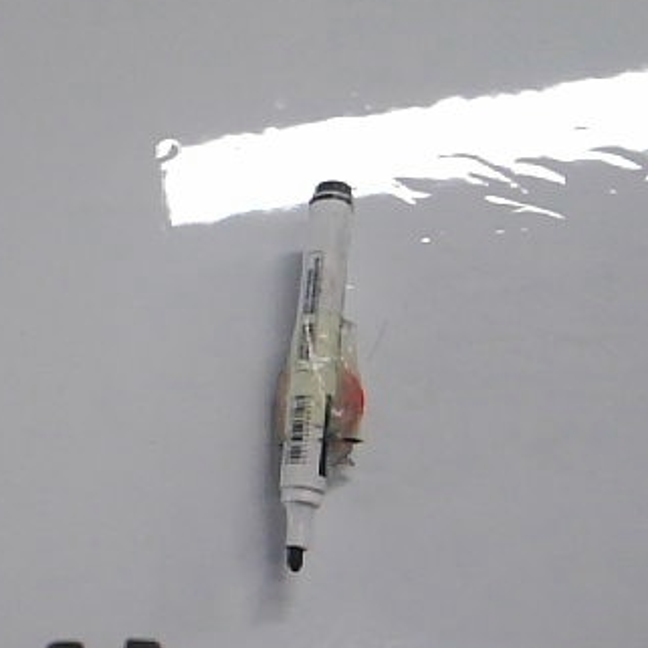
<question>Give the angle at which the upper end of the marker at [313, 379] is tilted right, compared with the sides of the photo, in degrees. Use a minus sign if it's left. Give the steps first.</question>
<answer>Ends: upper [335, 182]; lower [293, 570]
Result: 6</answer>
